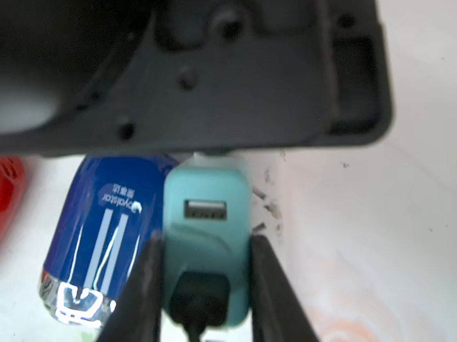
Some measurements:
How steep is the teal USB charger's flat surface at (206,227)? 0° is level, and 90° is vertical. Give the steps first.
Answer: Normal (right, down, forward): [-0.04, 0.07, -1.00]
Up: [0.00, 0.09, -1.00]
Result: 3 degrees
